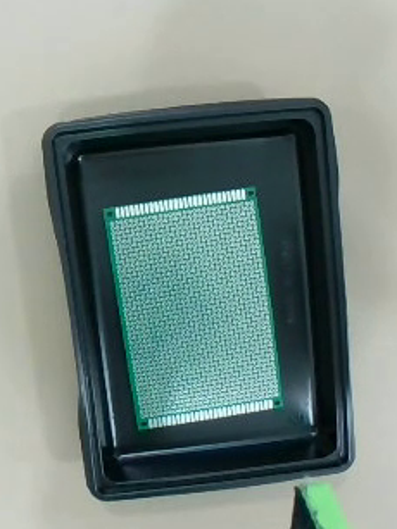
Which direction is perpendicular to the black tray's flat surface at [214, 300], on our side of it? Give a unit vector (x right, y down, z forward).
(0.08, 0.07, -0.99)

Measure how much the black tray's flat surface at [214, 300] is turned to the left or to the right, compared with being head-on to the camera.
6 deg right.

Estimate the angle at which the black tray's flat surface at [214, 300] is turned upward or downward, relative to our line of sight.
8 deg down.

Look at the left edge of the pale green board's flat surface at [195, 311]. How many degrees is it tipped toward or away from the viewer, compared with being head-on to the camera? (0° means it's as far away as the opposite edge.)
4 deg toward.

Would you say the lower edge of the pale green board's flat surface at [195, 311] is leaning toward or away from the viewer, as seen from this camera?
Away.

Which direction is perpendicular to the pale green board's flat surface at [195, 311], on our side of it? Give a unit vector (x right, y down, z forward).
(0.08, 0.07, -0.99)

